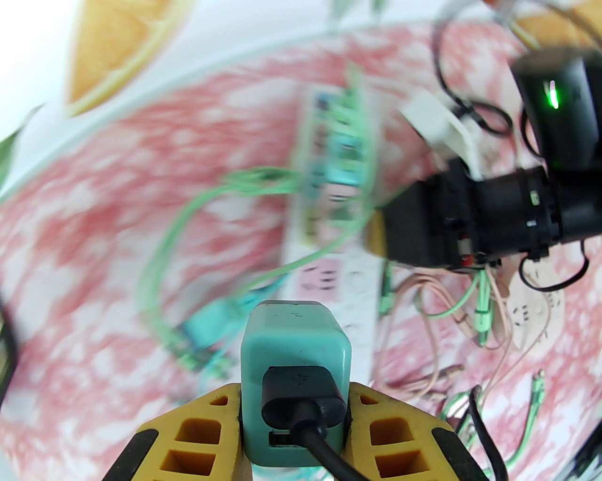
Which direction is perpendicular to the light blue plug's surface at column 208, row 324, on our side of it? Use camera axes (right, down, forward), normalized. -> x=0.08, y=-0.30, z=-0.95
